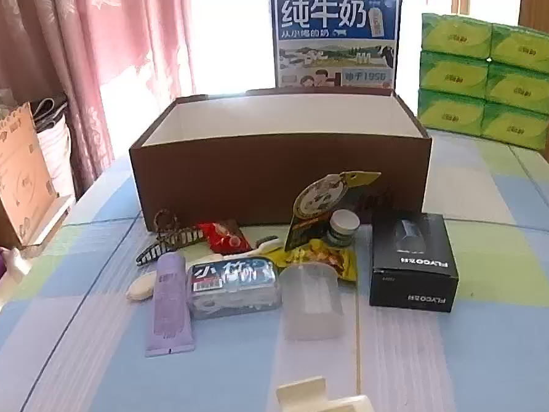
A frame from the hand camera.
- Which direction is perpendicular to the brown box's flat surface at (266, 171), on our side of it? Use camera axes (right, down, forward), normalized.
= [-0.04, 0.47, -0.88]
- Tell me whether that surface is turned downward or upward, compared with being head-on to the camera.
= down
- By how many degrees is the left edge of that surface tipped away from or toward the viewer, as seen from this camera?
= away by 4 degrees
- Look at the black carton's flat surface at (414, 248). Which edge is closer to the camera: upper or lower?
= lower
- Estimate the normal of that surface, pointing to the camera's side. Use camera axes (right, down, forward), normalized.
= [-0.07, -0.90, -0.42]
